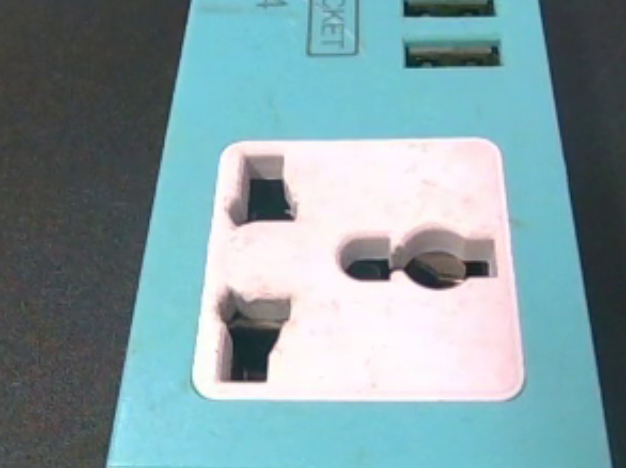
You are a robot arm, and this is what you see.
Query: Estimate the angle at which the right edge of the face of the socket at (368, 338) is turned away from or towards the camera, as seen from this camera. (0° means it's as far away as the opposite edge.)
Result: 1° towards
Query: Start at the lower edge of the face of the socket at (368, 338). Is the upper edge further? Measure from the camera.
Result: Yep
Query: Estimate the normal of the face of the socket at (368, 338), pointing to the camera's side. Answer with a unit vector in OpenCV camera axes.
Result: [-0.07, -0.56, -0.82]
